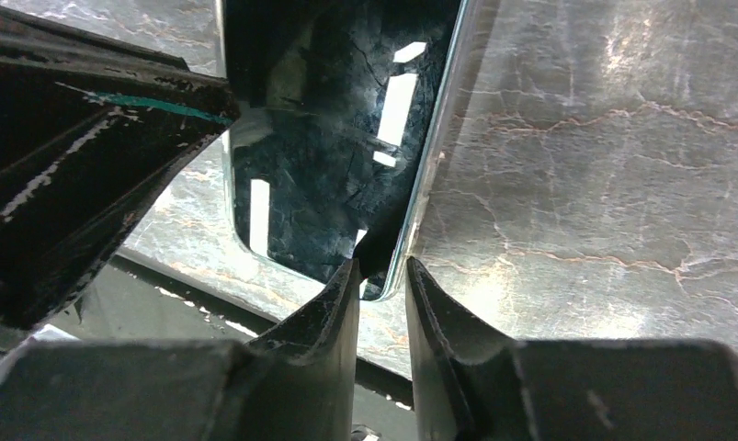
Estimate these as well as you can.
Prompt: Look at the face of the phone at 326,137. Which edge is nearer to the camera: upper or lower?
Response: the upper edge

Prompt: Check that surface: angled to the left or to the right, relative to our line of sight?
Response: to the left

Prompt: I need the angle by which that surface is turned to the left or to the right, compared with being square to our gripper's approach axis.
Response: to the left by 21 degrees

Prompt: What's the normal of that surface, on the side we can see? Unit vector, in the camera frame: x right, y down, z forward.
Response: x=-0.37, y=0.49, z=-0.79

